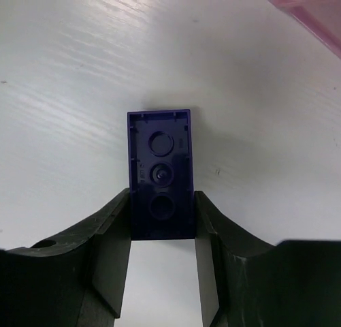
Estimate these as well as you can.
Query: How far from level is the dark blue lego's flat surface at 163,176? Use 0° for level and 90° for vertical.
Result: 32°
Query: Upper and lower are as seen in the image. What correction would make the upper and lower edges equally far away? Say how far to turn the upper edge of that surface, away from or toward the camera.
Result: turn it 2° toward the camera
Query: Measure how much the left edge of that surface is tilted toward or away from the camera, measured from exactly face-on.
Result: 3° away
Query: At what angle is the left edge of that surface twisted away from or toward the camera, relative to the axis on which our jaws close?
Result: 0°
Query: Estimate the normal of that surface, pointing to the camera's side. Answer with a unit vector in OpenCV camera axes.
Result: [-0.02, -0.08, -1.00]
